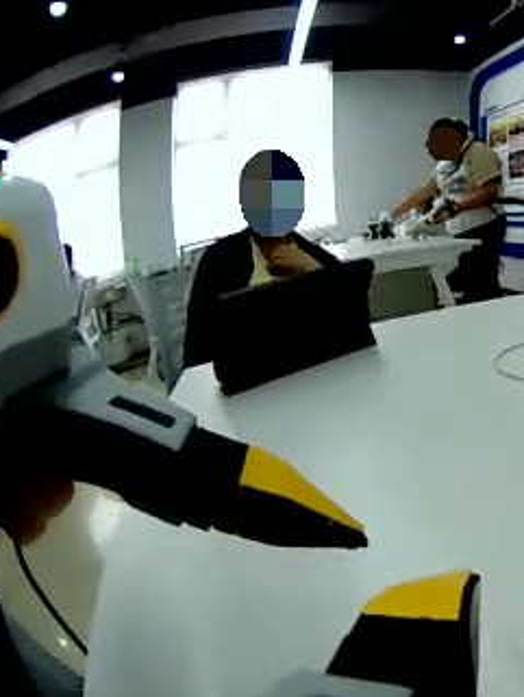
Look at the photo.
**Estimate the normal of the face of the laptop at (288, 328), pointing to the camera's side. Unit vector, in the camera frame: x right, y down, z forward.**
x=0.32, y=0.36, z=-0.88

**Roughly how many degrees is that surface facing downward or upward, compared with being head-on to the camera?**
21° down

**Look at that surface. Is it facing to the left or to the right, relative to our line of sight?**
right

